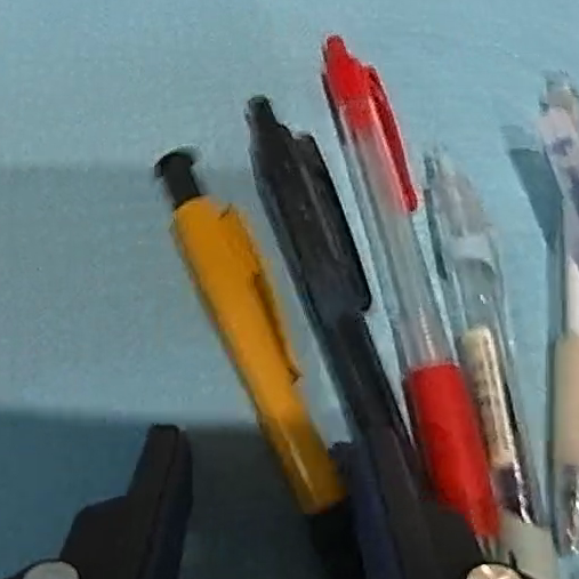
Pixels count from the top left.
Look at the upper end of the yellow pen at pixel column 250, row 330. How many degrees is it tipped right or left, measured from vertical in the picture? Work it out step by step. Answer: Ends: upper column 176, row 150; lower column 326, row 509
Result: left by 23°
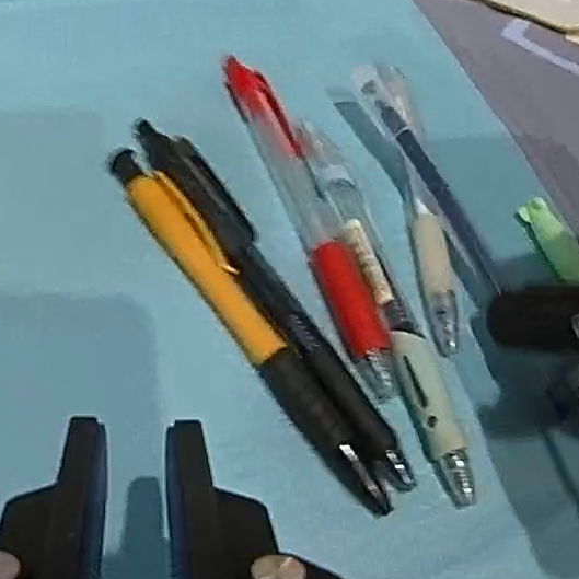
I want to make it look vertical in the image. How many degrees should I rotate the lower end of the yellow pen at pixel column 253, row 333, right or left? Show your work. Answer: Ends: lower column 381, row 517; upper column 121, row 150
Result: turn it left by 35°
